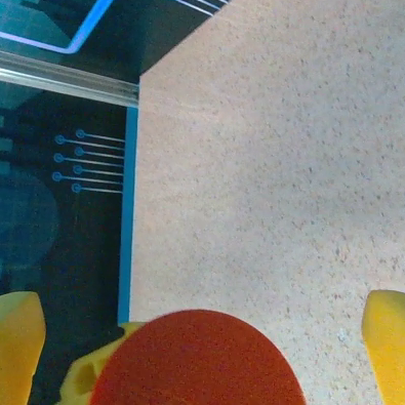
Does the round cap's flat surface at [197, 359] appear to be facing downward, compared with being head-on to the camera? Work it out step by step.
Normal (right, down, forward): [0.00, -0.58, -0.81]
Result: no
